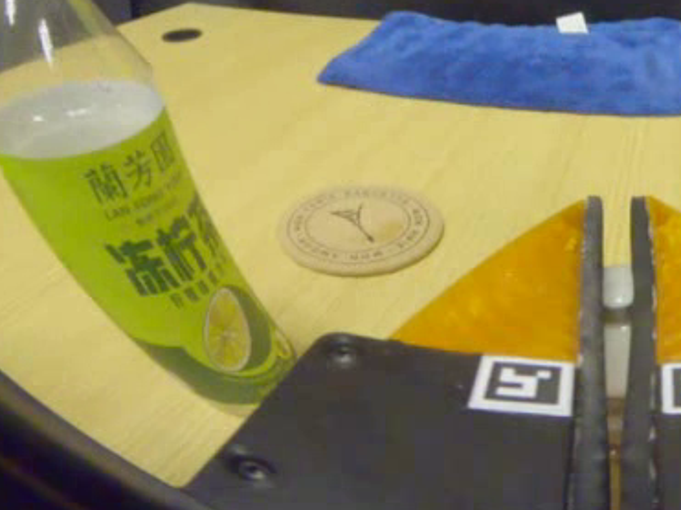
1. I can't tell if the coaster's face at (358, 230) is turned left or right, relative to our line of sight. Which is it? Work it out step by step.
Normal (right, down, forward): [-0.22, -0.78, -0.59]
Result: left
